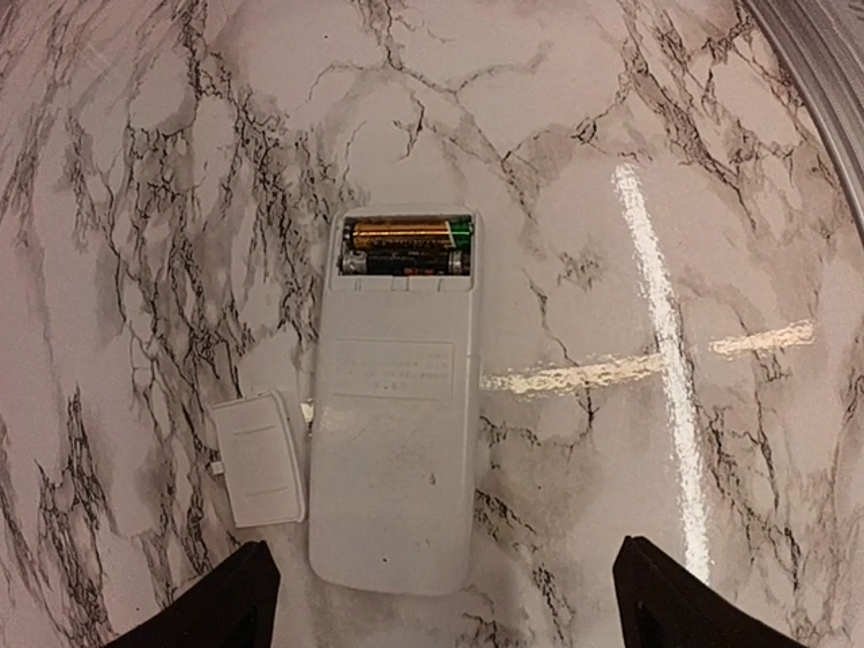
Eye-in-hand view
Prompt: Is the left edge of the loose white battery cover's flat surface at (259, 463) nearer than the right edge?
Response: no

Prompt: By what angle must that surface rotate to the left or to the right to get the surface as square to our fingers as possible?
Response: turn it right by 6°

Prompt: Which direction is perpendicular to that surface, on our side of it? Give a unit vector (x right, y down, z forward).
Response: [-0.12, -0.19, -0.97]

